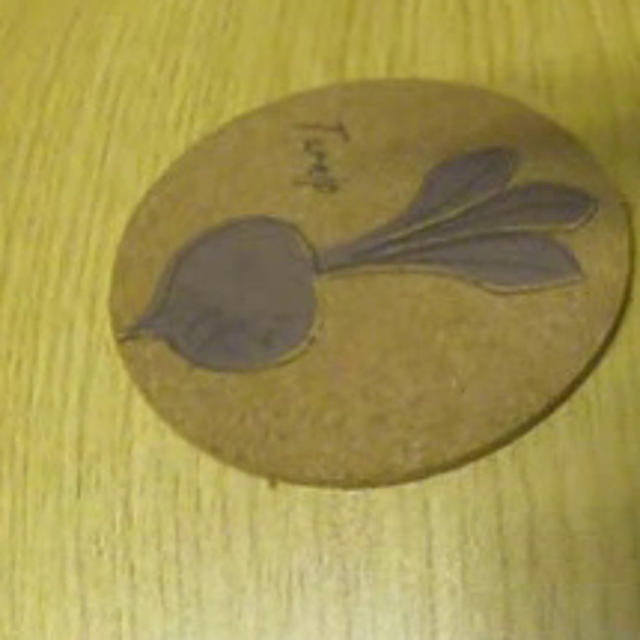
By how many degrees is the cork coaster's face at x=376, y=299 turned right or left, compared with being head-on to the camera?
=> 9 deg left
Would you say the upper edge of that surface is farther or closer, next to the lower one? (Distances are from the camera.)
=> Farther
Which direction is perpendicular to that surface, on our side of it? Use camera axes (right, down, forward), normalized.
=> (-0.19, -0.44, -0.88)
